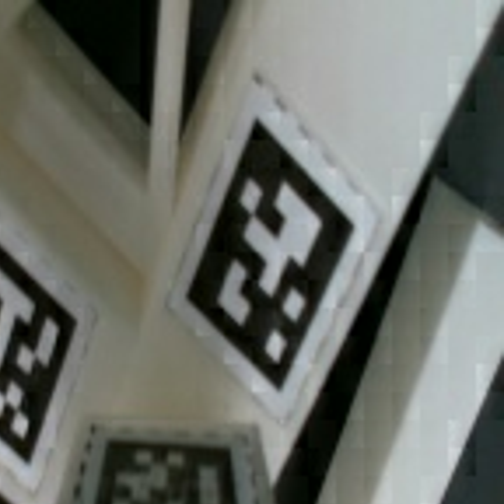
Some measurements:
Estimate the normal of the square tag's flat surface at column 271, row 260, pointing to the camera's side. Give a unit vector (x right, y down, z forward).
x=0.16, y=0.24, z=-0.96
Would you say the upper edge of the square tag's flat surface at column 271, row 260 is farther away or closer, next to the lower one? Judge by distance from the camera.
closer
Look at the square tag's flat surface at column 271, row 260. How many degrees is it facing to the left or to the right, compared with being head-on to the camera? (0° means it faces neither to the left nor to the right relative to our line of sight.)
to the right by 11°
